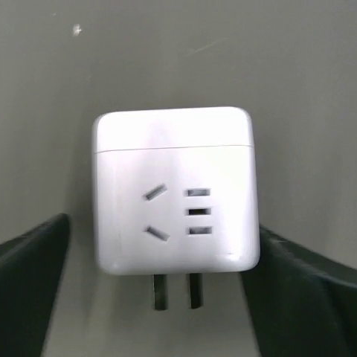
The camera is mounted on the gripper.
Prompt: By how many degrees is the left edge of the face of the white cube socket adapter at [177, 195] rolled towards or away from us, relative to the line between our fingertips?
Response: 5° away from us.

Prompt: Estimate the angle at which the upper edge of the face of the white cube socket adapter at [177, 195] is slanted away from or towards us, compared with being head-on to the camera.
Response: 2° away from us.

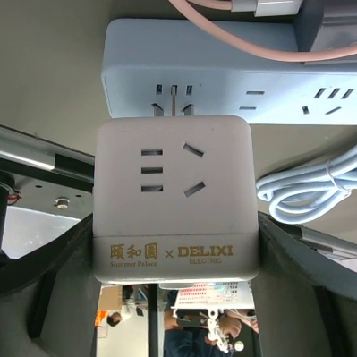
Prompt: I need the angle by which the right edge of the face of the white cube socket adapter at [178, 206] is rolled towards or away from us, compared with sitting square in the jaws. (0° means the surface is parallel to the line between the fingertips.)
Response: 1° towards us.

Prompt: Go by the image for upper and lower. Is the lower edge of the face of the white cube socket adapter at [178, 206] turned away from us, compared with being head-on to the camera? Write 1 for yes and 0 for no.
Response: 0

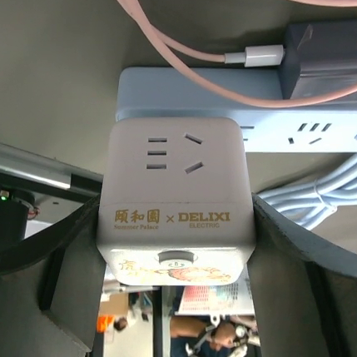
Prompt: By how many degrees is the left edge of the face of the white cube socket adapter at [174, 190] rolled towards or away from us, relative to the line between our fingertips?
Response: 1° towards us.

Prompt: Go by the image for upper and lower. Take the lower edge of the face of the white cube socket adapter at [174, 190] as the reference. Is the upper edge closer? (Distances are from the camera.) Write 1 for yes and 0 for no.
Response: 0

